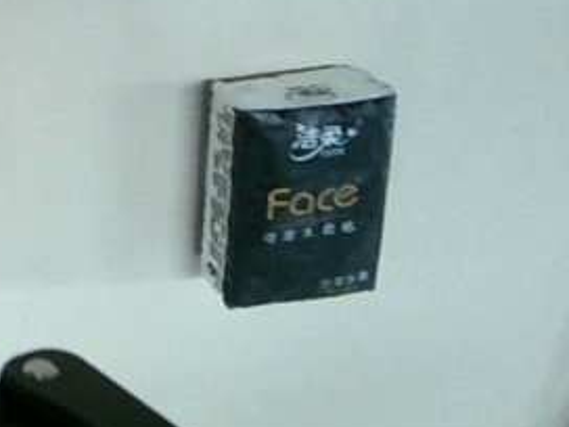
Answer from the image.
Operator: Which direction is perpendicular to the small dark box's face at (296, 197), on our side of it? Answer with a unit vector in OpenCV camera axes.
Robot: (0.45, 0.44, -0.78)
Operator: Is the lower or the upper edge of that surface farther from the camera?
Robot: The lower edge
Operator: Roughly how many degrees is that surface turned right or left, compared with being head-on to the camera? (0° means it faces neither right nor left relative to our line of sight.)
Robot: Right by 30 deg
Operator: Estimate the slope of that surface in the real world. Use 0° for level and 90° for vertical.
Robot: 3 deg
